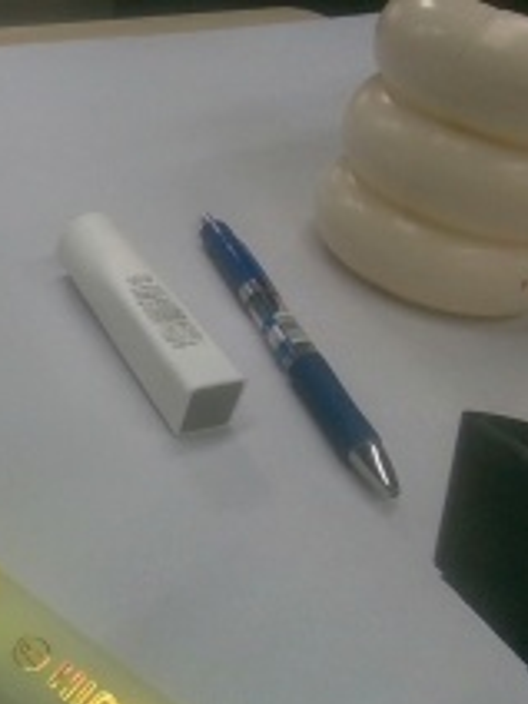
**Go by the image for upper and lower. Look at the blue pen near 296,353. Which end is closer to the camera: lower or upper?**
lower

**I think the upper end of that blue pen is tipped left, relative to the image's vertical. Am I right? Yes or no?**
yes

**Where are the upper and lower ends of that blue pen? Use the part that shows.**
203,217 and 393,496

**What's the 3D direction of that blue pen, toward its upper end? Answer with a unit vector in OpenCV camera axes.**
[-0.38, -0.62, 0.69]

